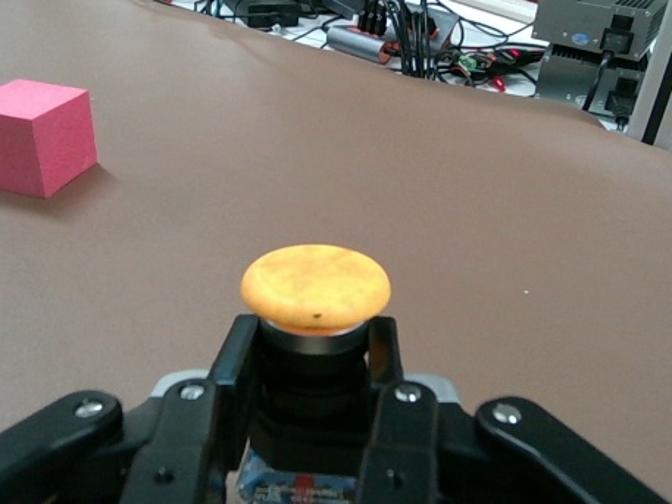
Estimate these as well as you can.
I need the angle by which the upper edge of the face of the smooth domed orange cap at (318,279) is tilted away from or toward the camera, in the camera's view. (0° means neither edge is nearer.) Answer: away from the camera by 58°
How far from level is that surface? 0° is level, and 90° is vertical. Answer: 7°
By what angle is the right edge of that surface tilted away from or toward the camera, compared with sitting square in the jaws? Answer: away from the camera by 5°
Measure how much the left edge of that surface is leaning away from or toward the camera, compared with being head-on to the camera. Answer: toward the camera by 4°
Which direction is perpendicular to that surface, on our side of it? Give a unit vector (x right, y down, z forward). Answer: [0.05, -0.87, -0.48]
